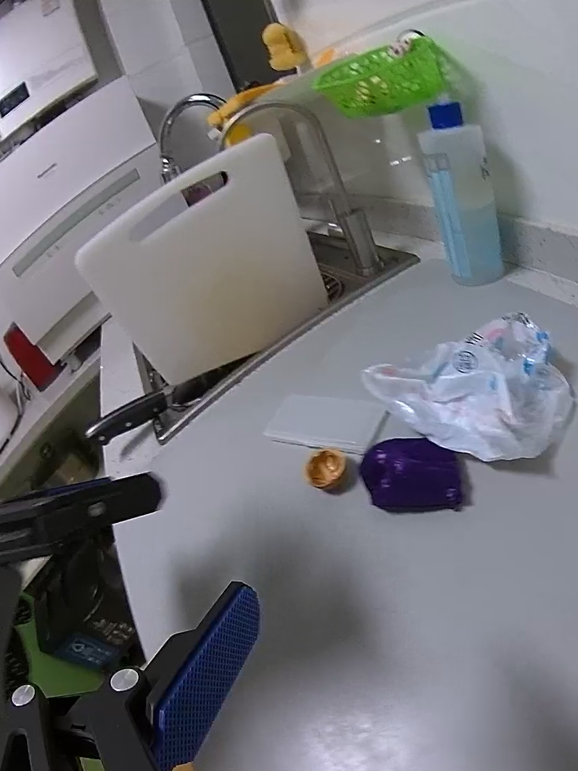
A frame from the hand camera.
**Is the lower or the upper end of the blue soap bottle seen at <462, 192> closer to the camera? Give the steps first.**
Ends: upper <443, 101>; lower <478, 285>
Axis, lower to upper (right, down, forward): x=-0.42, y=-0.74, z=-0.53
Result: upper

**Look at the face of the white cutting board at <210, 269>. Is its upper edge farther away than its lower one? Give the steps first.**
Normal (right, down, forward): x=0.44, y=0.48, z=-0.75
Result: no

